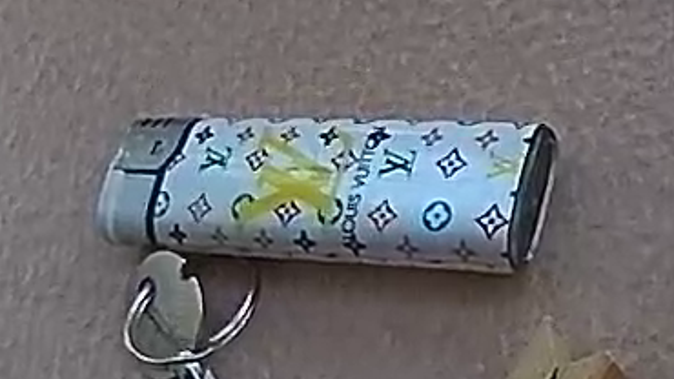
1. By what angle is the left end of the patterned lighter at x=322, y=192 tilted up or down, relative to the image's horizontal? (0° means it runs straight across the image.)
2 degrees up
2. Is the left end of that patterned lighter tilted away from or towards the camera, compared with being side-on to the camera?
away
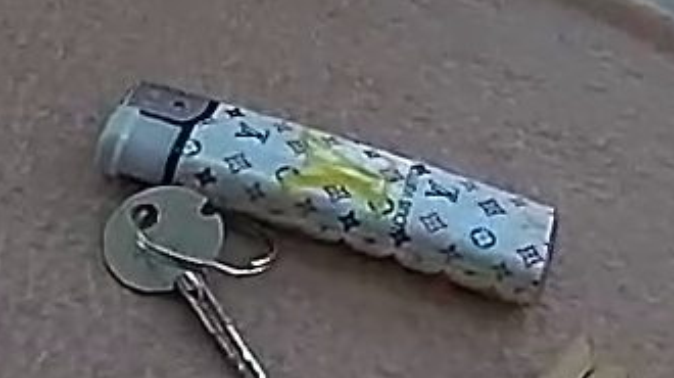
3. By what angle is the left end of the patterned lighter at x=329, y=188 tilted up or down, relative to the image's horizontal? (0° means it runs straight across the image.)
18 degrees up
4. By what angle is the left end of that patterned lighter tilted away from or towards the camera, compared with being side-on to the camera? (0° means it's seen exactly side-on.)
6 degrees away
